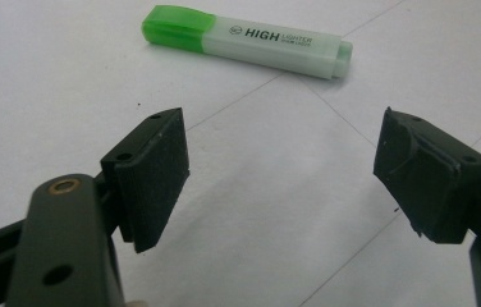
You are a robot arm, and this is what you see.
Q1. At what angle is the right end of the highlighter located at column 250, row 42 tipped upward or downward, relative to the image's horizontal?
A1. 11 deg downward.

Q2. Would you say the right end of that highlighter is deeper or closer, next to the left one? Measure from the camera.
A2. Closer.

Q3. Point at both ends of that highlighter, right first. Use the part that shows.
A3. column 349, row 61 and column 142, row 22

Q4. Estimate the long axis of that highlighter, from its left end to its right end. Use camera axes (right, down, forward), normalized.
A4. x=0.94, y=0.25, z=-0.25

